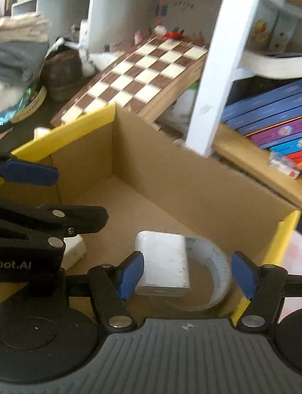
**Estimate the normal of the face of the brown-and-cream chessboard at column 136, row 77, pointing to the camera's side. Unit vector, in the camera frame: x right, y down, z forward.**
x=-0.25, y=-0.32, z=-0.92

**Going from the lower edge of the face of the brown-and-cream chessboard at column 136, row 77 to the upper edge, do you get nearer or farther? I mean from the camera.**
Farther

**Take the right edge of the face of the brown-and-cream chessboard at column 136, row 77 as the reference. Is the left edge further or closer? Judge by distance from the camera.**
Further

